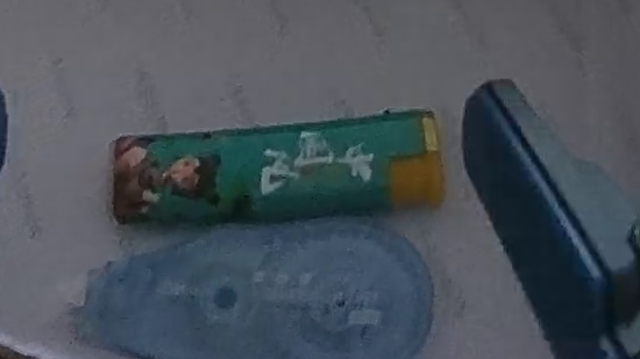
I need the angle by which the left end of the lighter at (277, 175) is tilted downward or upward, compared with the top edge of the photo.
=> 4 deg downward
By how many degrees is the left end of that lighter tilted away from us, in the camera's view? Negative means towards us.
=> 7
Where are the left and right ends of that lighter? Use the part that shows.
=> (110, 182) and (443, 158)
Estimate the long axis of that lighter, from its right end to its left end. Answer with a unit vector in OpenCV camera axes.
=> [-1.00, 0.08, 0.06]
